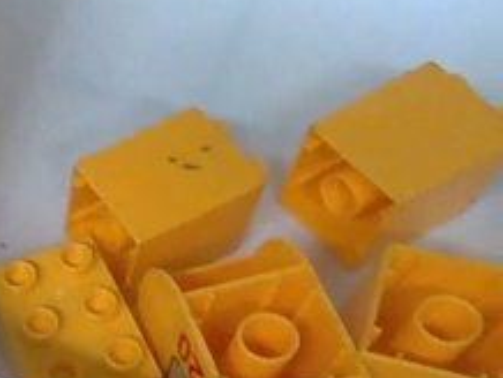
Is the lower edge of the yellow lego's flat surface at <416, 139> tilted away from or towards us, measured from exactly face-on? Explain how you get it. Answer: Normal (right, down, forward): x=0.22, y=-0.59, z=-0.77
Result: Towards us.
